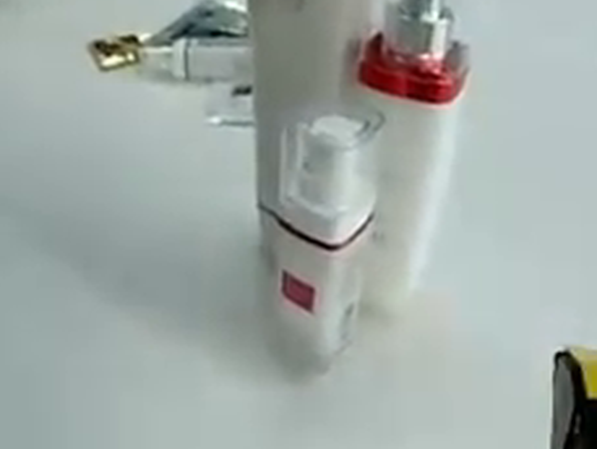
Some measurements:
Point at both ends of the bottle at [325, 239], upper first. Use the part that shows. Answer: [335, 113] and [311, 363]
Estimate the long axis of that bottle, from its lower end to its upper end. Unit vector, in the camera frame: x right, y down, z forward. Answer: (0.04, -0.81, -0.59)
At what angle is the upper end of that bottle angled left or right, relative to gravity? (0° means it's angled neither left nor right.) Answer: 0 deg
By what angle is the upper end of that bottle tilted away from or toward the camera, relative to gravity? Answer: away by 7 deg
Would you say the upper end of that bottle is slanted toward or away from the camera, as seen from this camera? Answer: toward
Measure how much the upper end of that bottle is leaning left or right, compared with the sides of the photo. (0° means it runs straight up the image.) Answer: right by 5 deg
